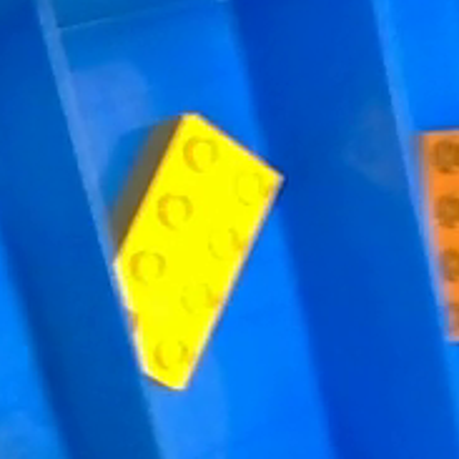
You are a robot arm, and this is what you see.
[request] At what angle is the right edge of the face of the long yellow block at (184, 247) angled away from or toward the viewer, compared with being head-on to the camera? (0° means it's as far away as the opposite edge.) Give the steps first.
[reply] Normal (right, down, forward): [0.51, -0.07, -0.85]
Result: Away from the viewer by 28°
